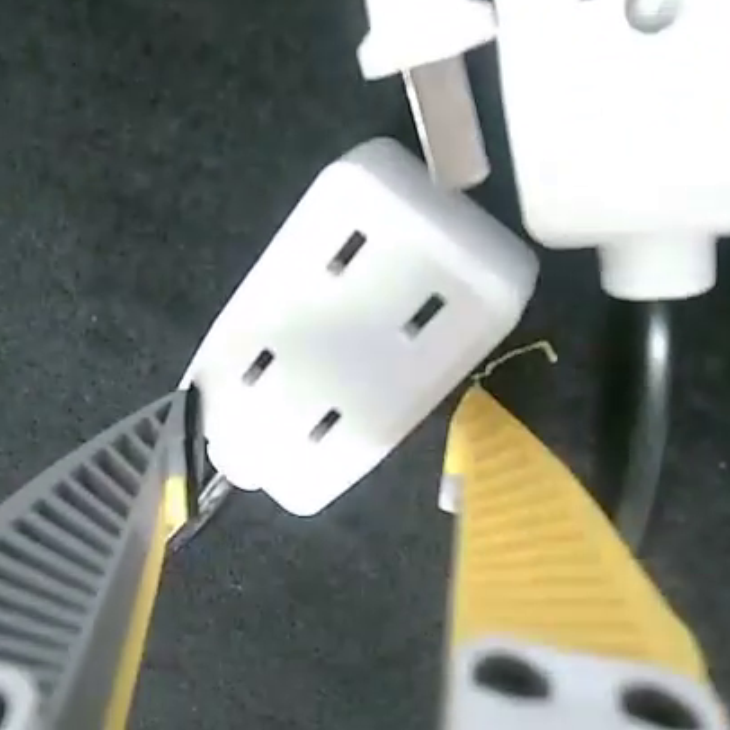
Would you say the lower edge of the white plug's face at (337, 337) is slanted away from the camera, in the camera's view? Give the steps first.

Normal (right, down, forward): (-0.28, 0.41, -0.87)
Result: Yes.

